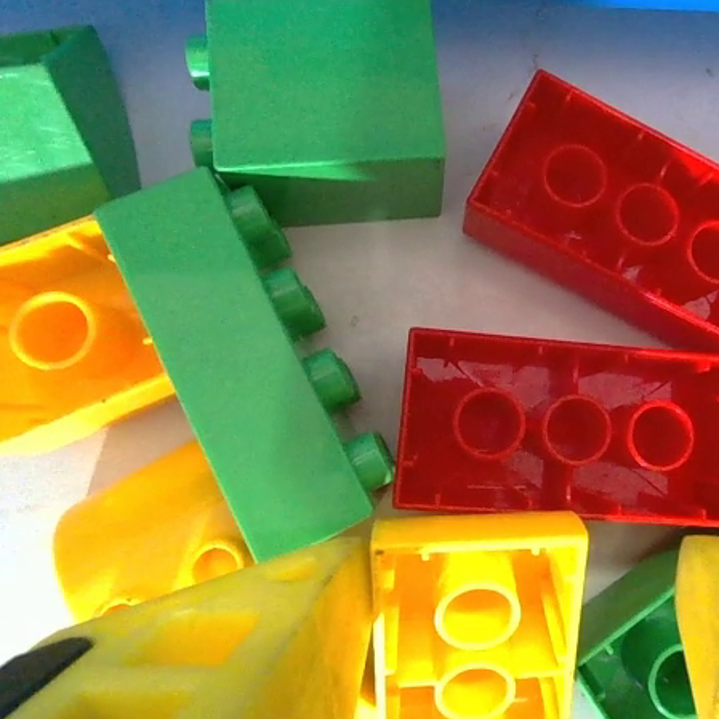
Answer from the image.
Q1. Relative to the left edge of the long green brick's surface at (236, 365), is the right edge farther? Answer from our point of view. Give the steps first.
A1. Normal (right, down, forward): [-0.12, -0.10, -0.99]
Result: No.

